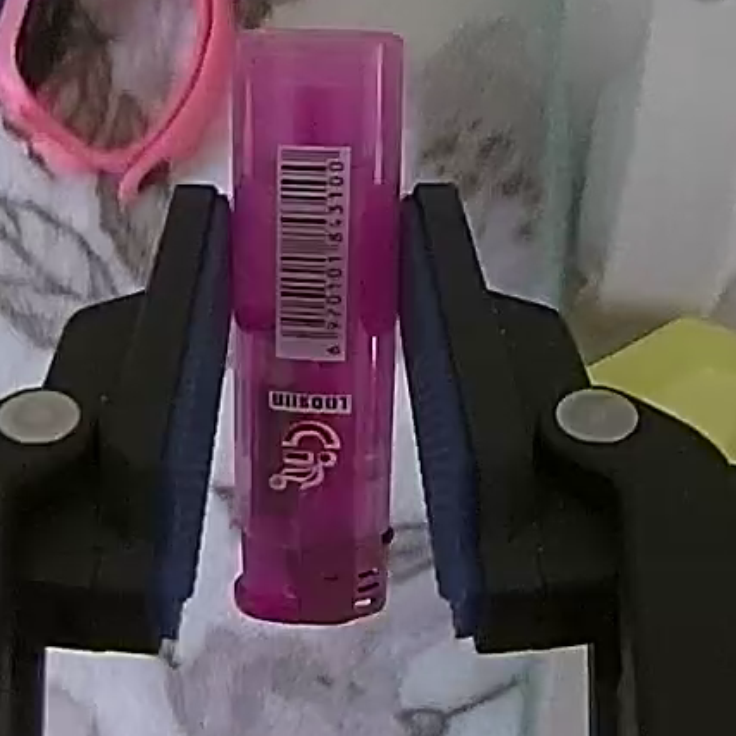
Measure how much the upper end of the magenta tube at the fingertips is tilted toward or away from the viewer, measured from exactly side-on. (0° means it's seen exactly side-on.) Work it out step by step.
Ends: upper (317, 29); lower (310, 626)
Axis, lower to upper (right, down, forward): (0.02, -0.95, -0.30)
Result: 17 degrees toward the viewer
